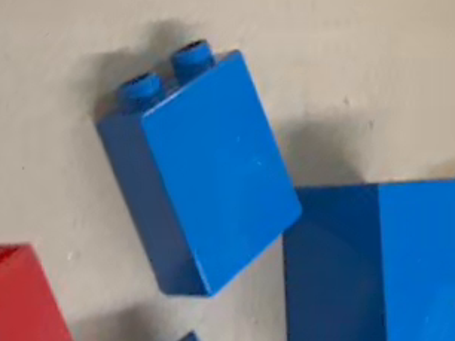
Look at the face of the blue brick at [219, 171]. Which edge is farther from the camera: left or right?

right

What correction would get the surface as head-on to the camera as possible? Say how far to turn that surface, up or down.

turn it 3° down

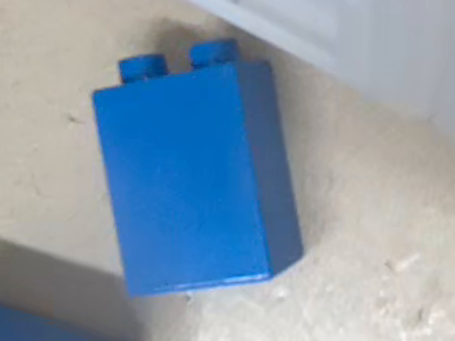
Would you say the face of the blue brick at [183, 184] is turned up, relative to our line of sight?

no

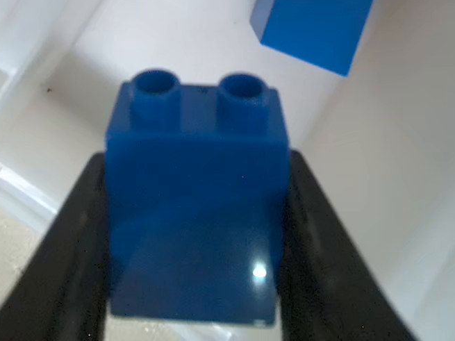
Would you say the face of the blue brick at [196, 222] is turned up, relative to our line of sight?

no

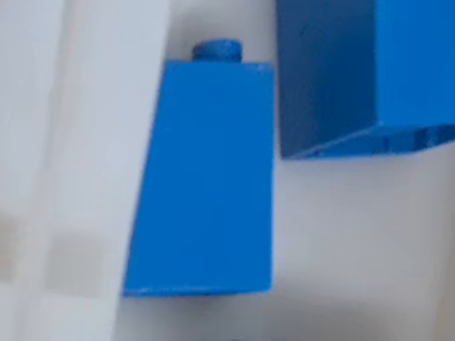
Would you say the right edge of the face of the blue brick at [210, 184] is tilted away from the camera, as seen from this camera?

yes

